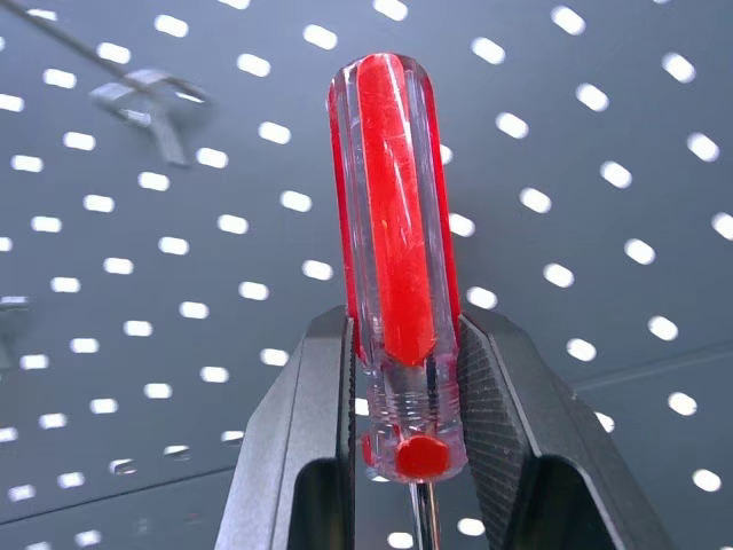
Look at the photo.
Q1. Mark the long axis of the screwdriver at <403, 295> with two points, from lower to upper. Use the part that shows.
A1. <430, 549> and <375, 54>

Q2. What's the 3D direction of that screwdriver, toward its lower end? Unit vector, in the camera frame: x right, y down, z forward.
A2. x=0.11, y=0.99, z=-0.01

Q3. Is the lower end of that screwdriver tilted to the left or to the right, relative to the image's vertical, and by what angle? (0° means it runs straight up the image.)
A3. 6 degrees to the right

